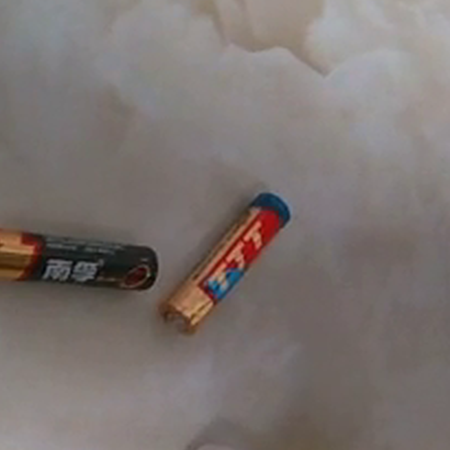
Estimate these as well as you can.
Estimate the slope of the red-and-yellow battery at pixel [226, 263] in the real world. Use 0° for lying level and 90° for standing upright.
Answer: 1 degree
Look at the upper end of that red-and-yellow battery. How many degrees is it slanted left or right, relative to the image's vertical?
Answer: 40 degrees right
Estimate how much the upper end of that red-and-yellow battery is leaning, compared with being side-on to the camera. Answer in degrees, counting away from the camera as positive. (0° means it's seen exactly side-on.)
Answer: 28
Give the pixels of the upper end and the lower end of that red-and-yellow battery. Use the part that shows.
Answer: [280, 198] and [173, 326]
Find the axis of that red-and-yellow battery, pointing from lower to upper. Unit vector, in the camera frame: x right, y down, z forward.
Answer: (0.57, -0.66, 0.49)
